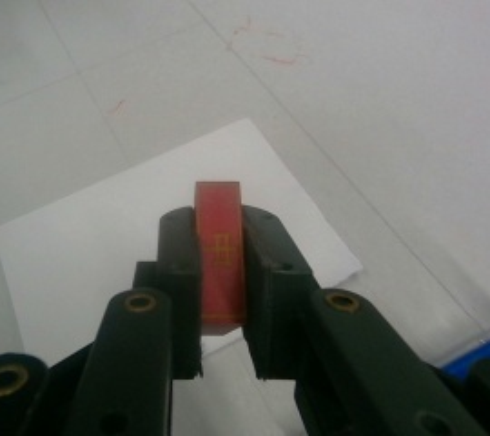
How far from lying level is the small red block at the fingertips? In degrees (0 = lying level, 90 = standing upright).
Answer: 2°.
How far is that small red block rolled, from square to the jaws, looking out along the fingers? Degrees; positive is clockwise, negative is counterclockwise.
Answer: -2
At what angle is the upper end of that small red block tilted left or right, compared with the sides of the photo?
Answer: 4° left.
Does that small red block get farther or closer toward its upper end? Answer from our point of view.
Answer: Farther.
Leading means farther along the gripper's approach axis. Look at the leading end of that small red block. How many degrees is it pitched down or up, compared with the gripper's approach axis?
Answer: 46° up.
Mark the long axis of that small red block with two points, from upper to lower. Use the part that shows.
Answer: (215, 181) and (227, 333)
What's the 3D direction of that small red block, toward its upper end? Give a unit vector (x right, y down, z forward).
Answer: (-0.10, -0.90, 0.43)
